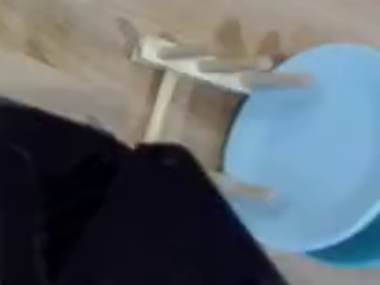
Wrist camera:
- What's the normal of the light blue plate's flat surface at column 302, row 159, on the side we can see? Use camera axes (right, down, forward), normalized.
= (-0.61, -0.28, -0.74)
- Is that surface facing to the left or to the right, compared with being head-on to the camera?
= to the left
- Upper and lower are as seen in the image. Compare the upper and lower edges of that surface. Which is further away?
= the upper edge
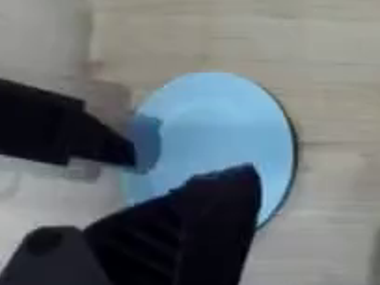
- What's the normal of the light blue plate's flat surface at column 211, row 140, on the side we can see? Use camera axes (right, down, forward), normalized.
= (-0.37, -0.14, -0.92)
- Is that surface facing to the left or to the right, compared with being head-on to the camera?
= to the left
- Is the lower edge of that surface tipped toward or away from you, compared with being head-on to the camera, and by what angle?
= 9° toward me
